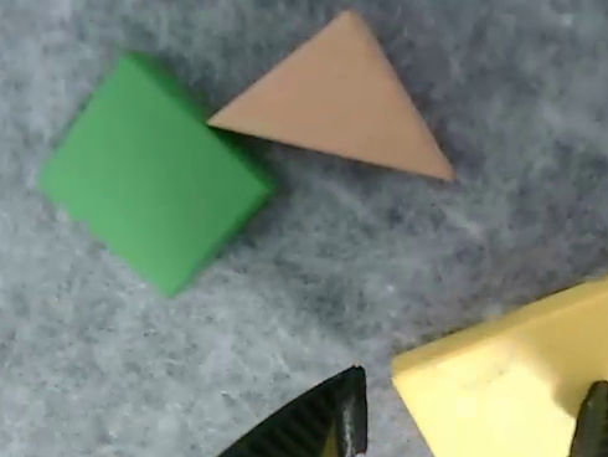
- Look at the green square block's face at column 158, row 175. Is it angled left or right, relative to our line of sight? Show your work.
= Normal (right, down, forward): x=-0.26, y=0.29, z=-0.92
Result: Left
